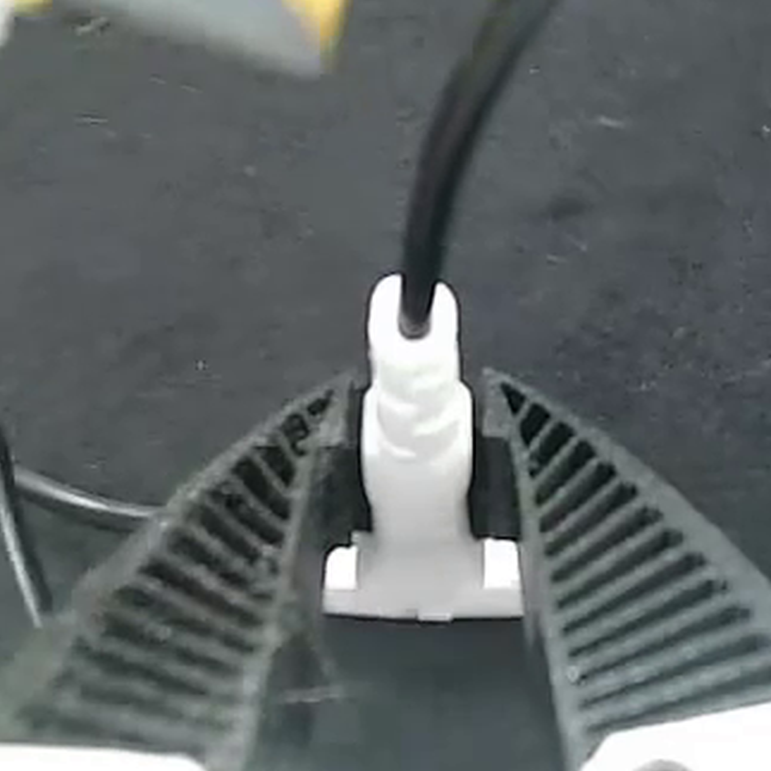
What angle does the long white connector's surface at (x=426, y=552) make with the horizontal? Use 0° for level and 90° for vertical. 72°
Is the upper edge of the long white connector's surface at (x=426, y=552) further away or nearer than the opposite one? nearer
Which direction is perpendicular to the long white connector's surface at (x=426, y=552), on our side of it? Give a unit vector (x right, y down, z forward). (-0.01, 0.68, -0.73)
